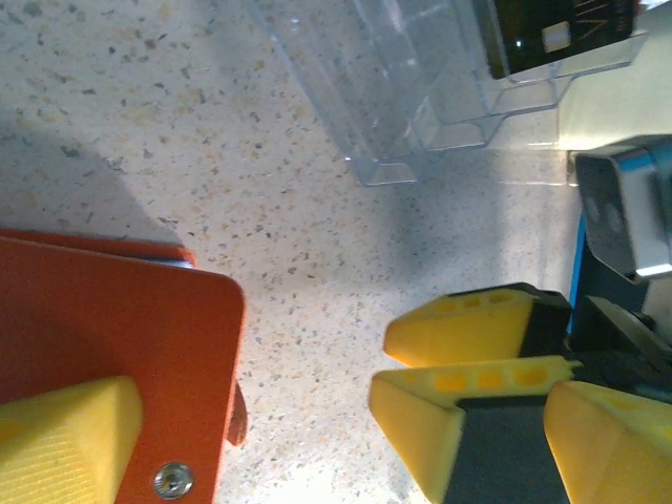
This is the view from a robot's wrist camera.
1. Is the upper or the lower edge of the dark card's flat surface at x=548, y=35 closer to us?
The upper edge
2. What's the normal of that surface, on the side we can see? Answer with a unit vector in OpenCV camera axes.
(-0.16, 0.78, -0.61)
